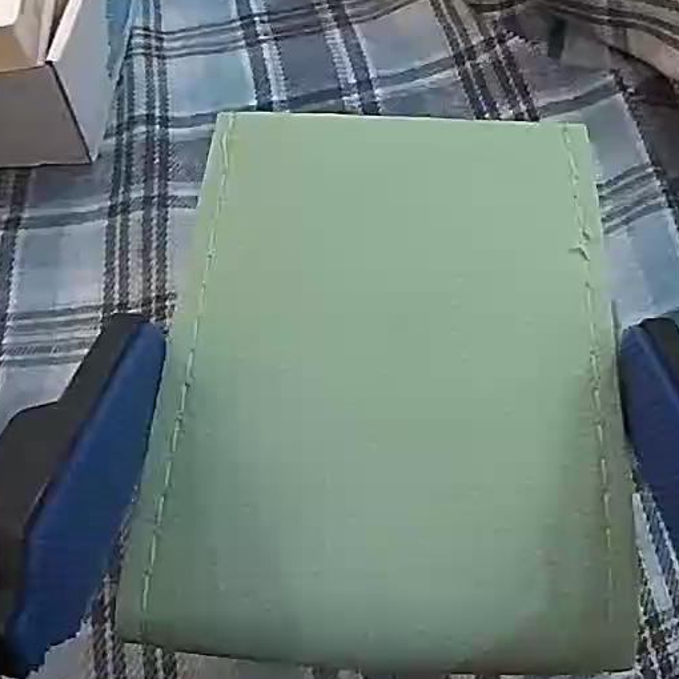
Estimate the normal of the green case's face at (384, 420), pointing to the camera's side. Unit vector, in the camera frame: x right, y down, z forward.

(-0.05, -0.46, -0.89)

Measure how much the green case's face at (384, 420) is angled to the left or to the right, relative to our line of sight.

0 deg

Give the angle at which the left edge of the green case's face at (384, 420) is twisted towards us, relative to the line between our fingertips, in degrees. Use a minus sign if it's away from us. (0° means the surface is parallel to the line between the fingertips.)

0

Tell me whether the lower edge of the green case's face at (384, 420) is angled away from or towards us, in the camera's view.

towards

